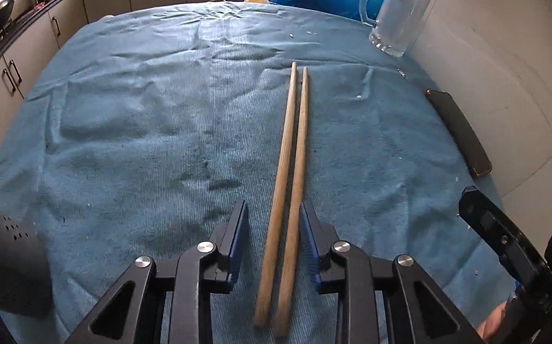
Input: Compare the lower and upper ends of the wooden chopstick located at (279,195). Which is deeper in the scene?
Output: The upper end.
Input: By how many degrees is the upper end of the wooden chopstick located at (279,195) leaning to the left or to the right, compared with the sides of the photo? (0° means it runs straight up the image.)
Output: 8° to the right.
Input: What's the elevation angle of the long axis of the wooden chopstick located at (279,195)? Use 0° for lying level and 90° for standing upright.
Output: 0°.
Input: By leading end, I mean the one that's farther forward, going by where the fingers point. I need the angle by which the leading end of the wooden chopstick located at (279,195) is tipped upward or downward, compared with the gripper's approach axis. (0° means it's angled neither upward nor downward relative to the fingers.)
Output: 40° upward.
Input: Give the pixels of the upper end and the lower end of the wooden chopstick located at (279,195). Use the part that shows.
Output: (295,62) and (259,326)
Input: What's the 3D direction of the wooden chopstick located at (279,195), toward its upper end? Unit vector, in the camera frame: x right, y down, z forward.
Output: [0.13, -0.86, 0.48]
